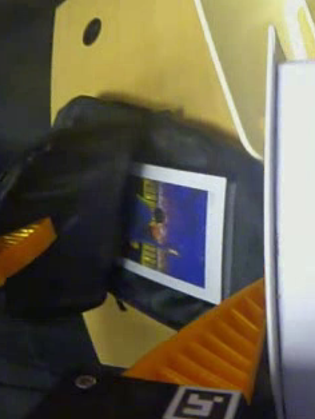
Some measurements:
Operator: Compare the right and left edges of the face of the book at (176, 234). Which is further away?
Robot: left
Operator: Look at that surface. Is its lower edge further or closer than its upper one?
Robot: further
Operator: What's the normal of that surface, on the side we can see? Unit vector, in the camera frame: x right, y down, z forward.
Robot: [-0.71, 0.15, -0.69]
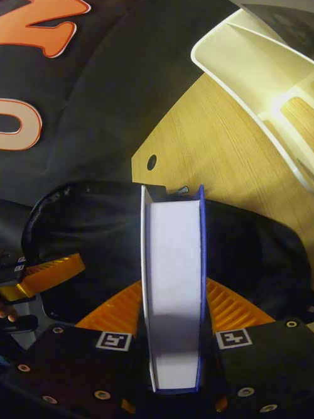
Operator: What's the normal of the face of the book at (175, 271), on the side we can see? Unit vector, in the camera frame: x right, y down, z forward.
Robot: [-0.15, -0.21, -0.97]
